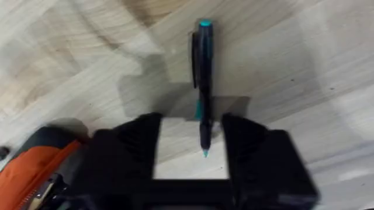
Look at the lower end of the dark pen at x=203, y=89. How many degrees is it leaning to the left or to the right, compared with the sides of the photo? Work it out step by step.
Ends: lower x=208, y=157; upper x=199, y=19
Result: To the right by 4°
